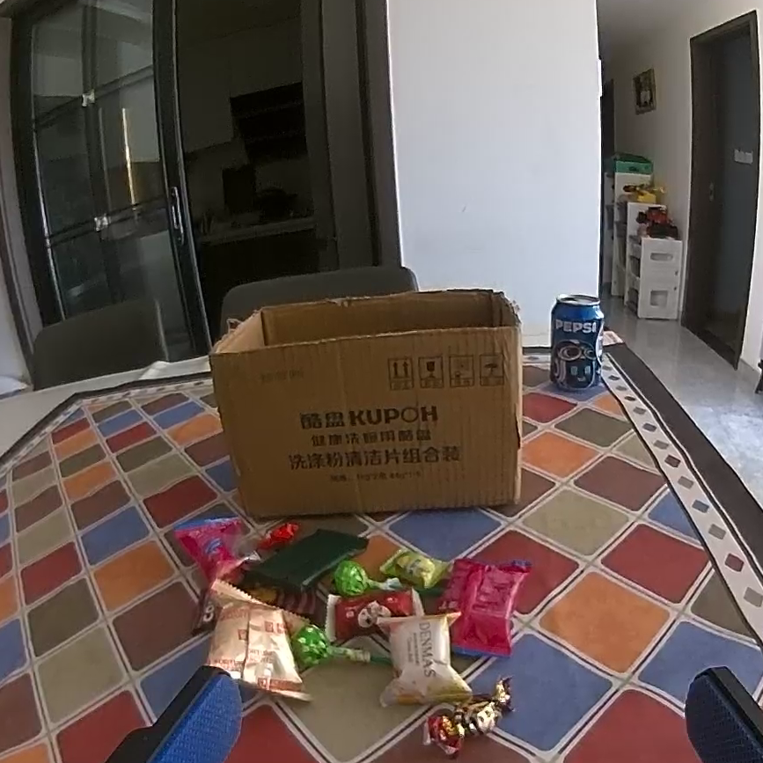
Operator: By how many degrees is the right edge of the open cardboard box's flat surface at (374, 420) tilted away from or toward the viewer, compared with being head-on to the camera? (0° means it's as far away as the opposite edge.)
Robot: 6 degrees toward the viewer
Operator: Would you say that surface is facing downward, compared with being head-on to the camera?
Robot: yes
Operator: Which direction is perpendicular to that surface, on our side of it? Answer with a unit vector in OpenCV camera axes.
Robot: (-0.09, 0.38, -0.92)
